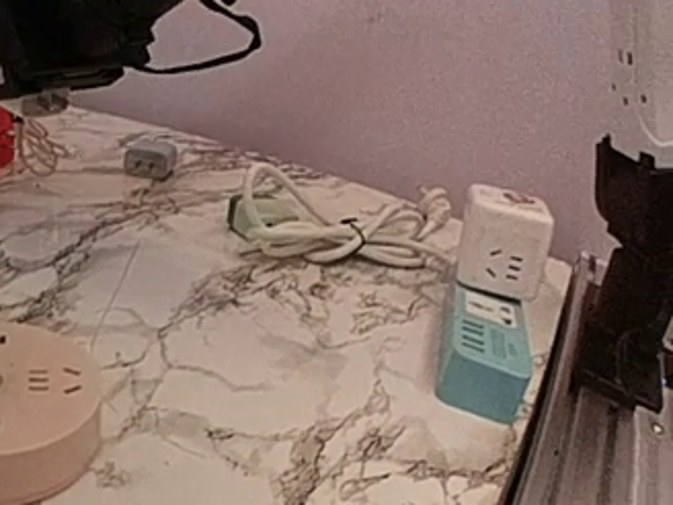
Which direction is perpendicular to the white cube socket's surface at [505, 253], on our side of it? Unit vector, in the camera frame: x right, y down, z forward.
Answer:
x=-0.17, y=0.33, z=-0.93
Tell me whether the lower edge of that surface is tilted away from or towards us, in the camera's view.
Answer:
away
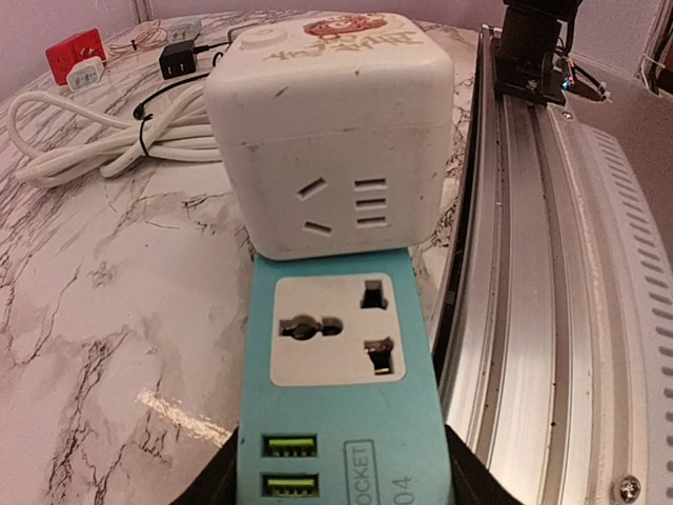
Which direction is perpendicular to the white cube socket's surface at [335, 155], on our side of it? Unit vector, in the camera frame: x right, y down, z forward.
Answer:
x=0.04, y=0.72, z=-0.70
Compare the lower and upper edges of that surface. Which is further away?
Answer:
lower
